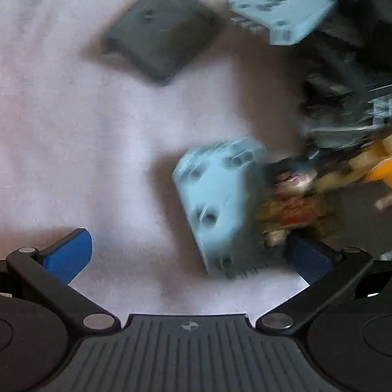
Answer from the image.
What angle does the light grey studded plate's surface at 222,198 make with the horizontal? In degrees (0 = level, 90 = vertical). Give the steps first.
Normal (right, down, forward): [0.05, -0.12, -0.99]
Up: [-0.06, -0.15, -0.99]
Result: 6°

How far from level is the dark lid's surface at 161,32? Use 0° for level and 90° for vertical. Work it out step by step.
Normal (right, down, forward): [0.21, 0.08, -0.98]
Up: [-0.06, -0.15, -0.99]
Result: 20°

